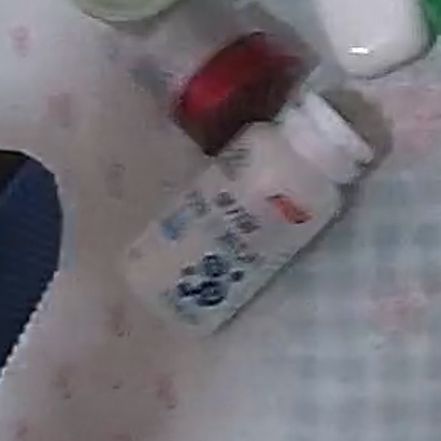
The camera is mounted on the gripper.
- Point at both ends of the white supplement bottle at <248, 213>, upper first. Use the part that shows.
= <342, 114> and <154, 310>
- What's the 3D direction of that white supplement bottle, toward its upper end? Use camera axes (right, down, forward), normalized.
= x=0.68, y=-0.72, z=-0.14
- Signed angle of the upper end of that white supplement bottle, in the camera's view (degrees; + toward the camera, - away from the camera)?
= 7
